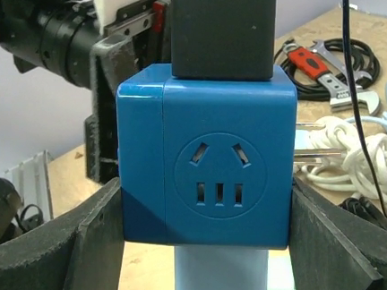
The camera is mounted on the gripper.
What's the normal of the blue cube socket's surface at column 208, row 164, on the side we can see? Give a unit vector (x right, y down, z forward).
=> (-0.06, 0.27, -0.96)
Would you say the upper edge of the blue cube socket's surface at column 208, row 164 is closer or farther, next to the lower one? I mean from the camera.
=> closer
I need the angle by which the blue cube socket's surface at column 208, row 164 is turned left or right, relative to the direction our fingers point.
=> left by 1 degree
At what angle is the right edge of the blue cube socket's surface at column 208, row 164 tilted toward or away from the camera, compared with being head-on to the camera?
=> toward the camera by 1 degree
